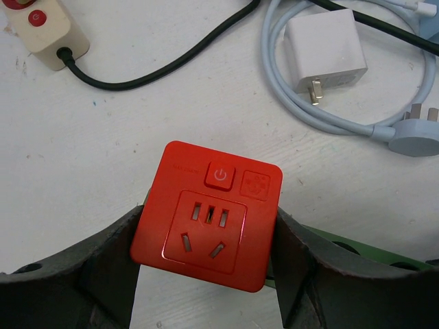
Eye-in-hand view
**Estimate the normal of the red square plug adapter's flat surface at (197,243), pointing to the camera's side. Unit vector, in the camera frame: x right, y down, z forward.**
[0.01, -0.32, -0.95]

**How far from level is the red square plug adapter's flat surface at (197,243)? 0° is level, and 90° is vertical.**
9°

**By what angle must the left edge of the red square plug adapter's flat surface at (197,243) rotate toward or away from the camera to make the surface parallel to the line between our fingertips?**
0°

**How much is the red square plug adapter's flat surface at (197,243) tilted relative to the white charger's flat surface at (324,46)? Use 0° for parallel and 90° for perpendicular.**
11°

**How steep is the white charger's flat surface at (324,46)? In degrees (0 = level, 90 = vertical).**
2°

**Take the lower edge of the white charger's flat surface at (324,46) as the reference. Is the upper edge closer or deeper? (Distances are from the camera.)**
deeper

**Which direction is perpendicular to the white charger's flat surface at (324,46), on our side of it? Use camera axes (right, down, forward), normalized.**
[-0.11, -0.17, -0.98]

